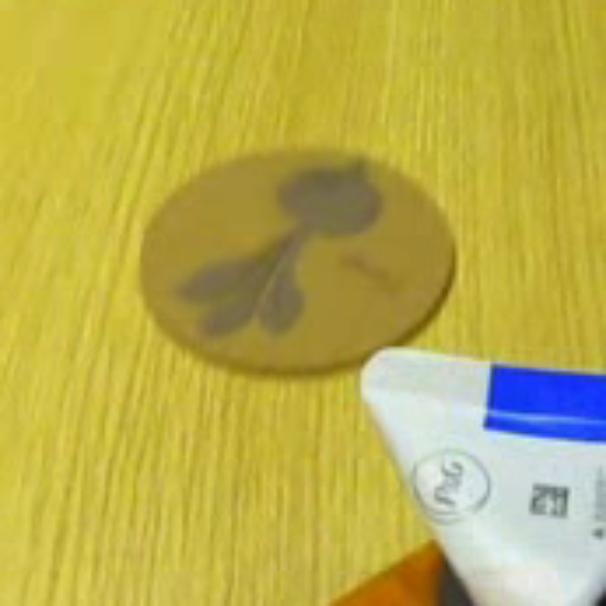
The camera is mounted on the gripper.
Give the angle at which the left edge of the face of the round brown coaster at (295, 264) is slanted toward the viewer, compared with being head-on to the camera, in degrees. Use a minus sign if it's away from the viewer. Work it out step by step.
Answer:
Normal (right, down, forward): [-0.08, -0.62, -0.78]
Result: -6
